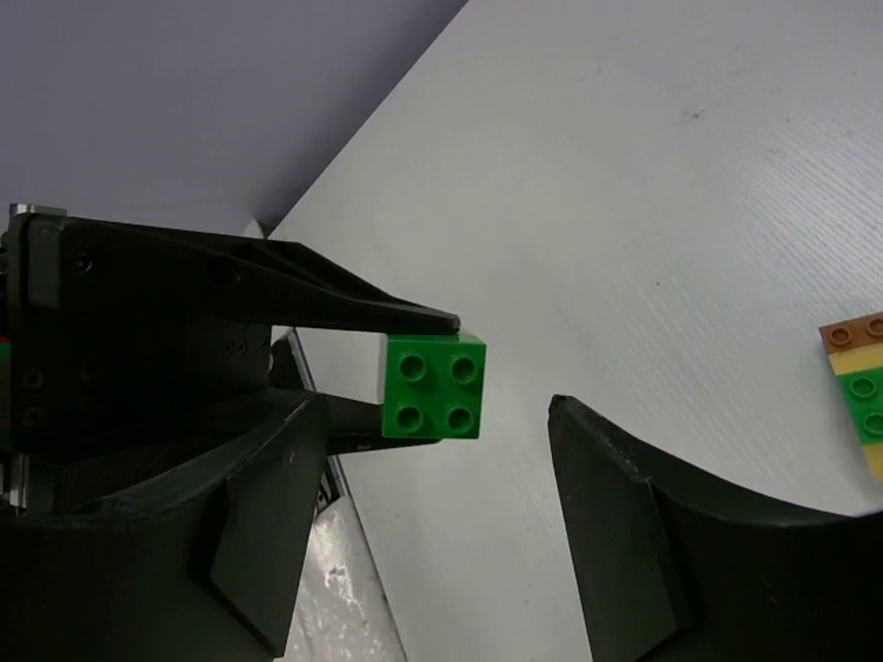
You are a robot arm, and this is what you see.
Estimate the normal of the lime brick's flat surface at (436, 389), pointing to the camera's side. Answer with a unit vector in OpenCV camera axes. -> (0.07, 0.09, -0.99)
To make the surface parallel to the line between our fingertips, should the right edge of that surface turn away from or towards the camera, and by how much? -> Turn it towards the camera by 4°
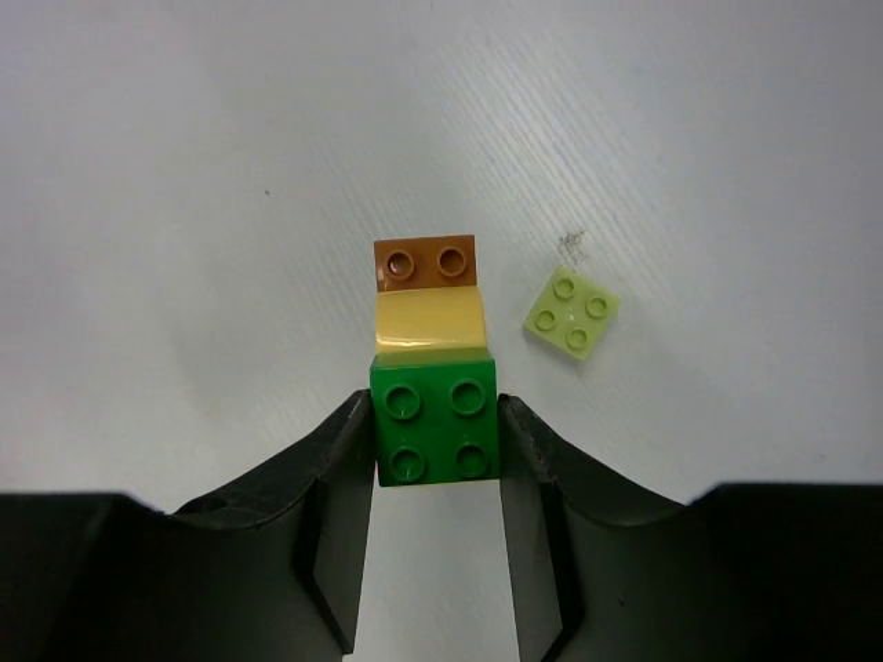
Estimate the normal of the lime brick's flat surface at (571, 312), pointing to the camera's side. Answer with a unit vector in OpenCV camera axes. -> (-0.20, -0.04, -0.98)
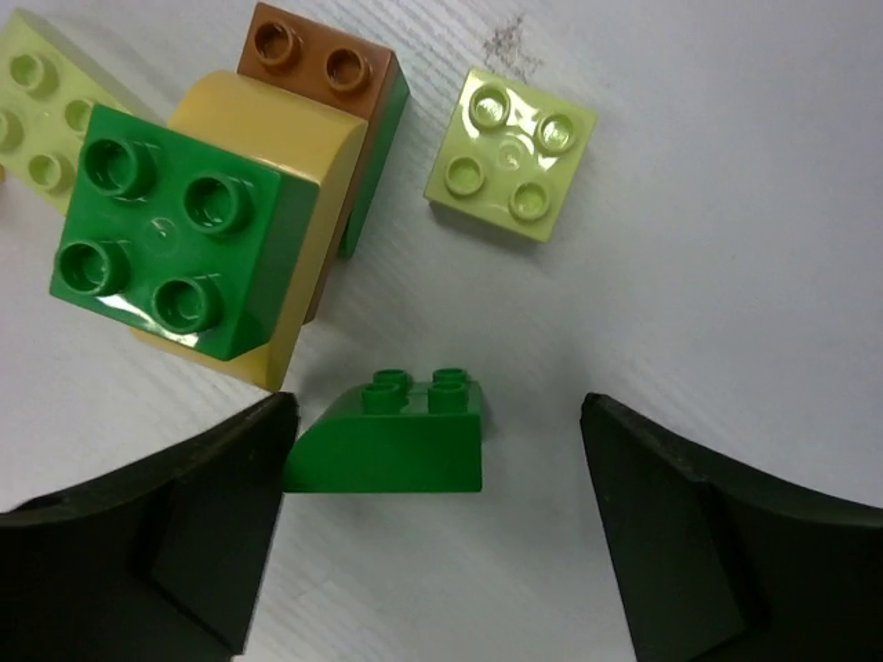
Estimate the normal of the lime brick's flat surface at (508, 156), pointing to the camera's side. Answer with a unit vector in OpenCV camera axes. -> (-0.05, 0.15, -0.99)
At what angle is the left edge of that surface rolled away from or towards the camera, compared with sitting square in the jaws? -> Away by 3°
